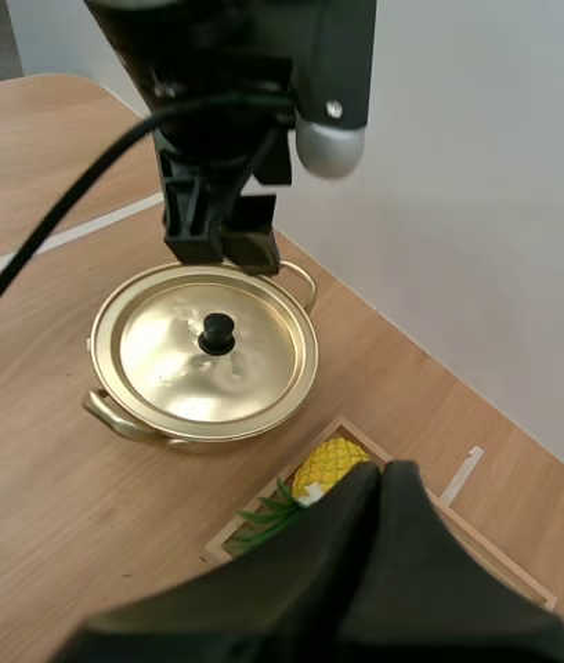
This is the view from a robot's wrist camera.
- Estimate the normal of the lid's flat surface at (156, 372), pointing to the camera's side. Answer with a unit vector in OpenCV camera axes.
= [0.20, -0.57, -0.80]
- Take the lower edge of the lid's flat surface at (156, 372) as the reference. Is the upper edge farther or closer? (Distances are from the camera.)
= farther
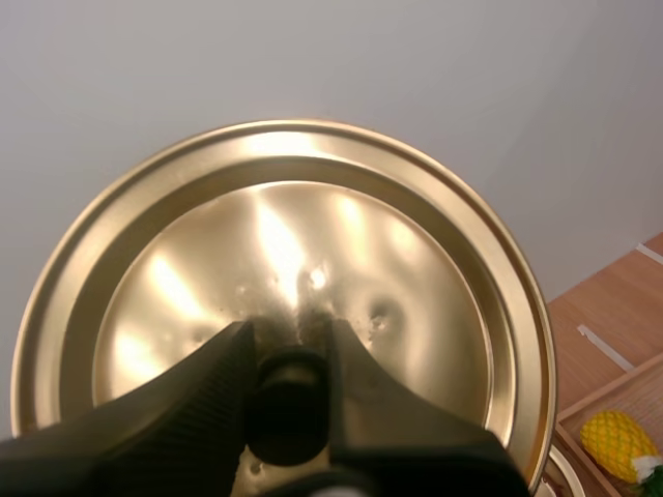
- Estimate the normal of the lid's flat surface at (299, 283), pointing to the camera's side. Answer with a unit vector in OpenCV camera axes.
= [0.00, -0.03, -1.00]
